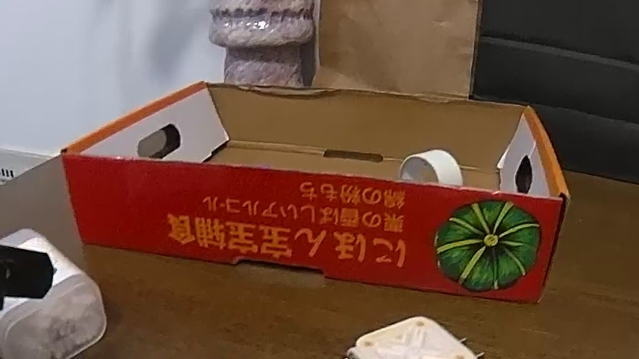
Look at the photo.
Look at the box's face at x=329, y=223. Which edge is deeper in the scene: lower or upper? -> the lower edge
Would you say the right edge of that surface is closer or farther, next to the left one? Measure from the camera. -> closer
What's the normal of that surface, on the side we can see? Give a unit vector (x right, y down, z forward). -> [-0.26, 0.40, -0.88]
